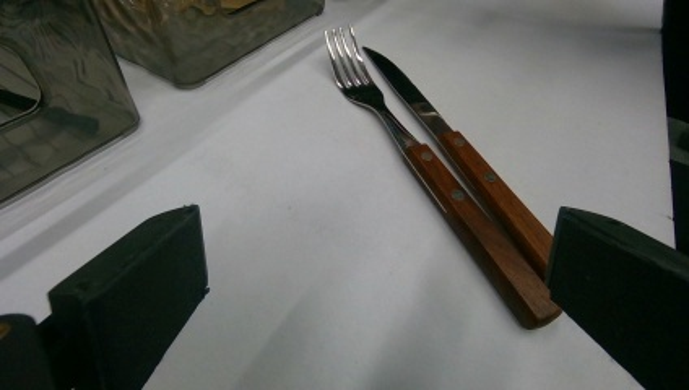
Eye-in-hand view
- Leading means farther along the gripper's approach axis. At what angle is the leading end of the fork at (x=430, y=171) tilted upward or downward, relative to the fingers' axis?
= 31 deg up
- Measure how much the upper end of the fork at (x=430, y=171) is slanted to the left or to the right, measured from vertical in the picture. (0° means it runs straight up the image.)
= 38 deg left
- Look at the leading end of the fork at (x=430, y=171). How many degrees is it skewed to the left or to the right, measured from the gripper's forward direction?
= 26 deg left
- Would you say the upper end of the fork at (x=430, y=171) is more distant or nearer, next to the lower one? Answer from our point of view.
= more distant
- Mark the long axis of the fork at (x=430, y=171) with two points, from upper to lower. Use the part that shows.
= (x=321, y=35) and (x=549, y=322)
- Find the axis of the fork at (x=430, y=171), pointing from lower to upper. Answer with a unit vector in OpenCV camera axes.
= x=-0.38, y=-0.70, z=0.60
